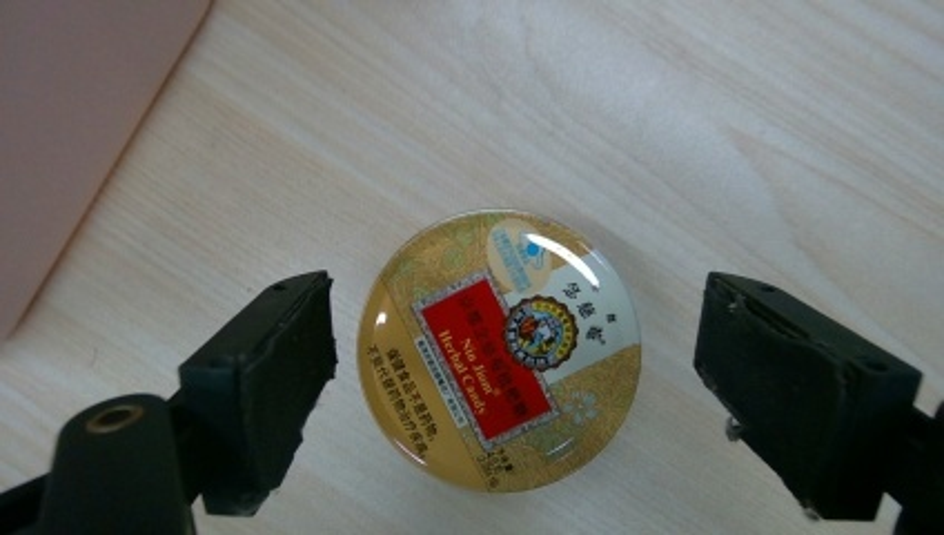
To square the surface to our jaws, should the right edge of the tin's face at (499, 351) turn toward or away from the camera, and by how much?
Turn it away from the camera by 1°
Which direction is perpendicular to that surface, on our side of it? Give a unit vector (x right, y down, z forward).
(-0.01, 0.03, -1.00)
